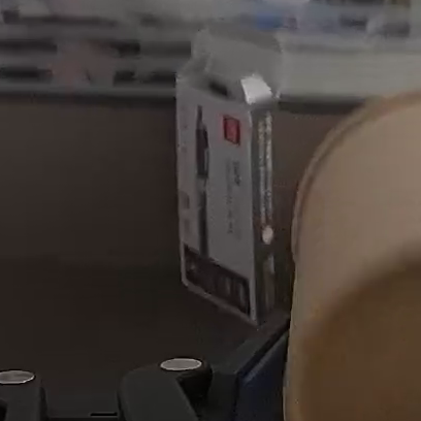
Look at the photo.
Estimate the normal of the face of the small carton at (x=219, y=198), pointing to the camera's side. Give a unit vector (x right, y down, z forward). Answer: (-0.76, 0.29, -0.59)
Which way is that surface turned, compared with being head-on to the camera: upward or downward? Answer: down
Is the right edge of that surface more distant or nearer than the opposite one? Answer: nearer
